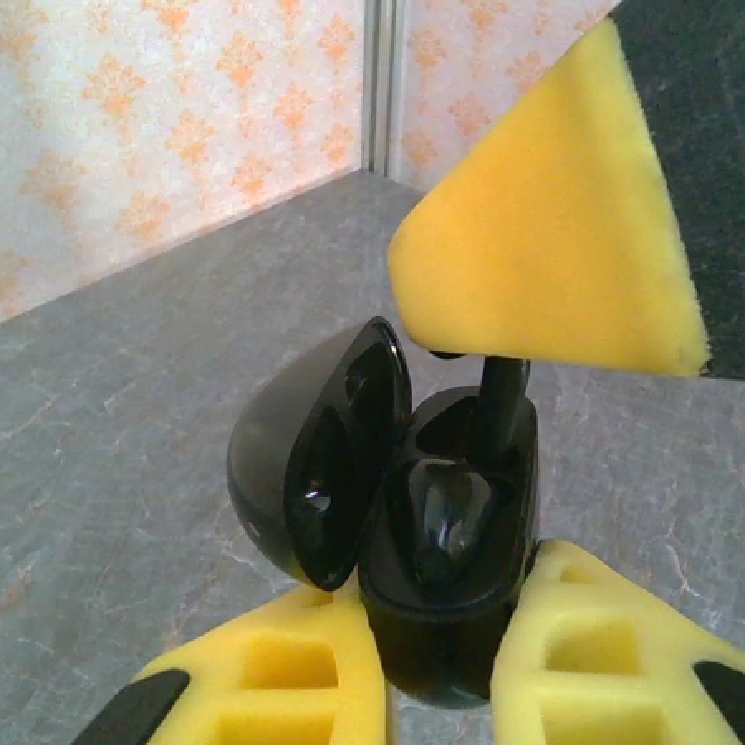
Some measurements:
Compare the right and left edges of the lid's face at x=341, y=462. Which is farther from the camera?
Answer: the right edge
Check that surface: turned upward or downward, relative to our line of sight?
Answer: upward
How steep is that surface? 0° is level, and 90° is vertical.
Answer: 63°
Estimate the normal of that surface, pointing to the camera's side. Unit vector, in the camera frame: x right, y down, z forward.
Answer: [0.88, -0.18, -0.44]
